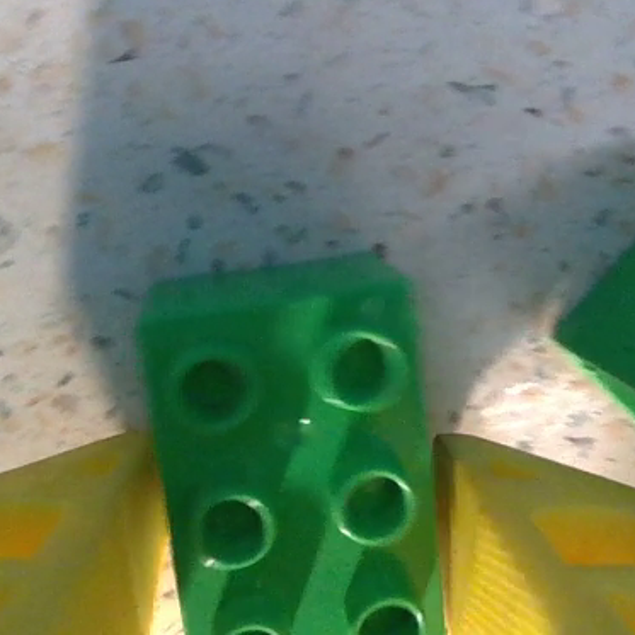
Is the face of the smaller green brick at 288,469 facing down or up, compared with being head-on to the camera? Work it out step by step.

Normal (right, down, forward): x=0.12, y=0.24, z=-0.96
Result: down

